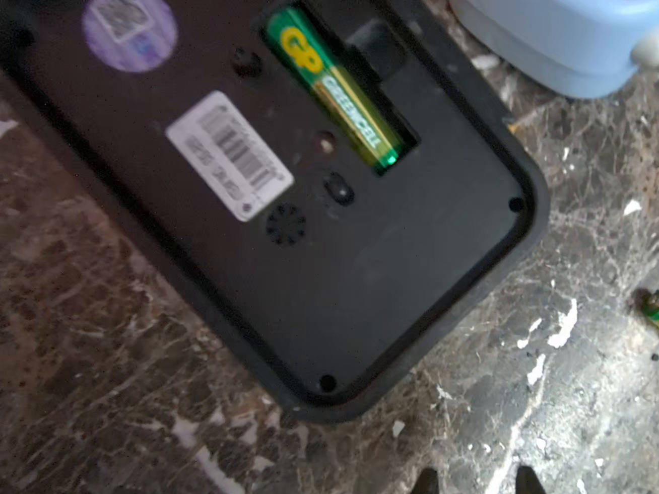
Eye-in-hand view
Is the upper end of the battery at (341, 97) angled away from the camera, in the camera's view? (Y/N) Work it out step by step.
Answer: Ends: upper (276, 11); lower (393, 164)
Axis, lower to upper (right, down, forward): (-0.60, -0.76, 0.23)
Result: Y
